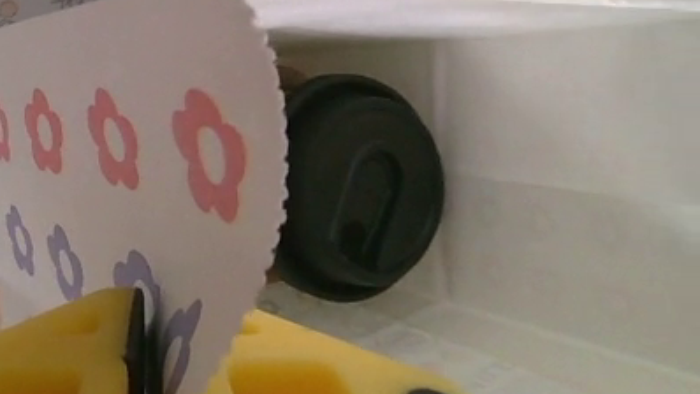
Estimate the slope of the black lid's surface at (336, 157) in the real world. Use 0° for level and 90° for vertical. 7 degrees
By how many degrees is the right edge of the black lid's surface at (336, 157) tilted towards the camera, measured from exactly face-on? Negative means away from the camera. -34
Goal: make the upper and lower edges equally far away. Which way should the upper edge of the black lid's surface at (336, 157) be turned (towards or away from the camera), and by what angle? turn it 3 degrees away from the camera
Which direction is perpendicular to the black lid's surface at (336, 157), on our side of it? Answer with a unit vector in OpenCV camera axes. [0.57, 0.09, -0.82]
